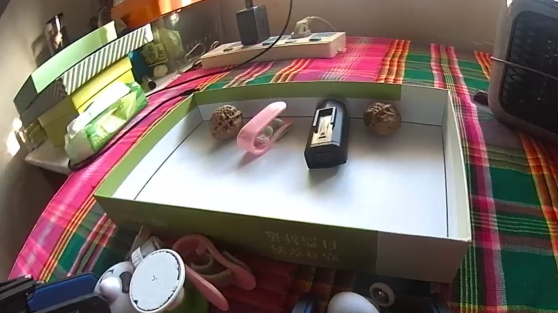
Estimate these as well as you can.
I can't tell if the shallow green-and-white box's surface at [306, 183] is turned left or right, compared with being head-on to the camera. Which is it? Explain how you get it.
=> Normal (right, down, forward): (-0.23, -0.78, -0.58)
Result: left
